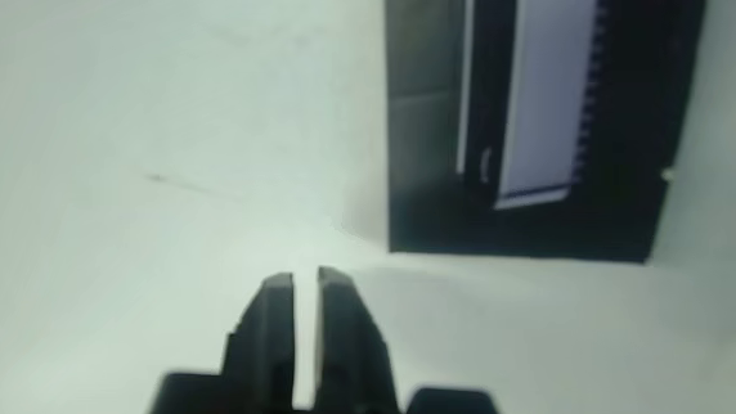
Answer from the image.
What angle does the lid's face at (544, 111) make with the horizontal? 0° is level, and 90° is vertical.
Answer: 1 degree
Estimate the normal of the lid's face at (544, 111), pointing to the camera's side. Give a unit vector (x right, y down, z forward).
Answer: x=-0.32, y=0.23, z=-0.92
